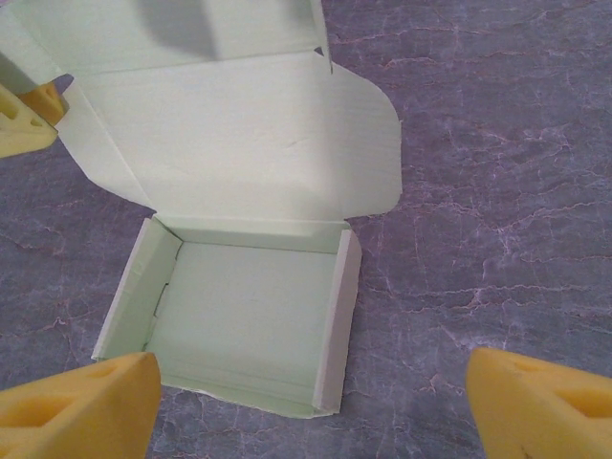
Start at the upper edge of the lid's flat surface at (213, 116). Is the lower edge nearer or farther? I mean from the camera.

Farther.

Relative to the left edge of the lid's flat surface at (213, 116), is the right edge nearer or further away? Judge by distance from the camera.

Nearer.

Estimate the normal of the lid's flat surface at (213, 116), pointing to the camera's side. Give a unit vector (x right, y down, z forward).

[-0.29, 0.72, -0.63]

